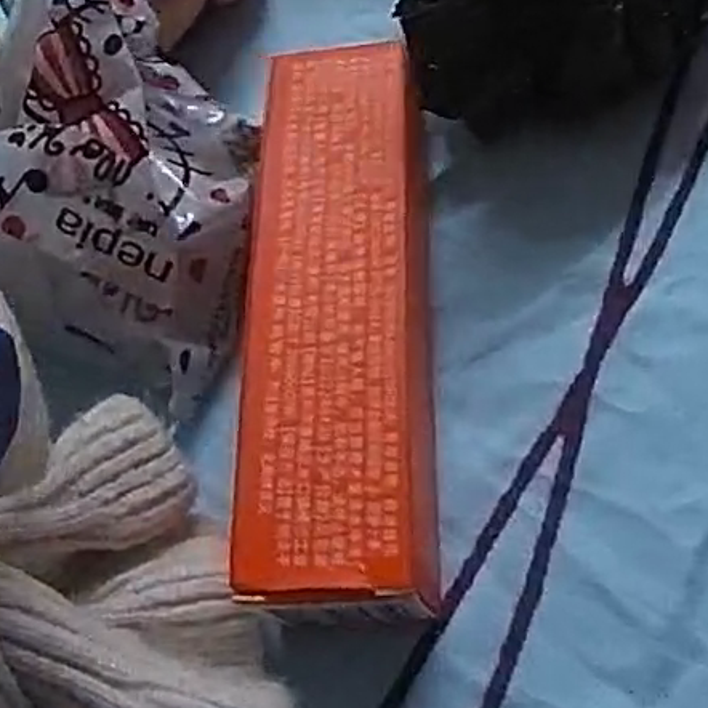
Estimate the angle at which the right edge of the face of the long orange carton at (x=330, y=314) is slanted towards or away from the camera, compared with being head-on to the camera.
towards the camera by 14°
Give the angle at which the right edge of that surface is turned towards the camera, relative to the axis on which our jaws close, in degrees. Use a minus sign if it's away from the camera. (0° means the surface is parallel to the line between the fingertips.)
10
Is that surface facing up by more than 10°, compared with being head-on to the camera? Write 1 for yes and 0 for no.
1
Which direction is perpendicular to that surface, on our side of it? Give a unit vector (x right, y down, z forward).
[-0.20, -0.42, -0.88]
